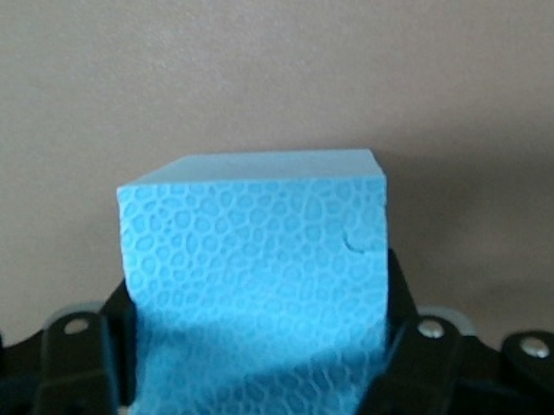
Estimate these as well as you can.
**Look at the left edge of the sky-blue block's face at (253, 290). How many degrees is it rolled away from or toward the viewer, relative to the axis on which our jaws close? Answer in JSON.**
{"direction": "away", "degrees": 2}

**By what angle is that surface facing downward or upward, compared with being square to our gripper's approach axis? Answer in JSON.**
{"direction": "up", "degrees": 8}

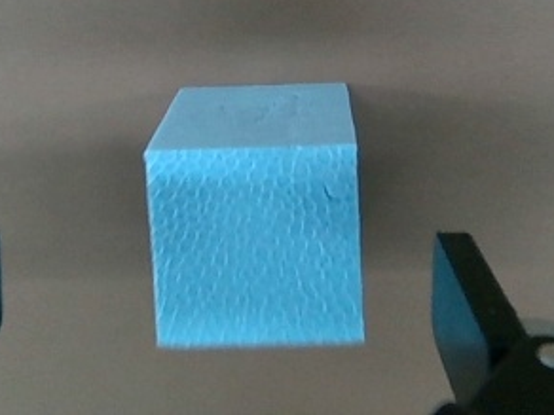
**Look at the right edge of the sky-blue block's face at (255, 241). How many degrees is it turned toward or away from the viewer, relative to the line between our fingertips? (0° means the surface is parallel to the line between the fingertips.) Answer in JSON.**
{"direction": "toward", "degrees": 3}

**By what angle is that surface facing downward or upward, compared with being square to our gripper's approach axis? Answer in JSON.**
{"direction": "down", "degrees": 3}

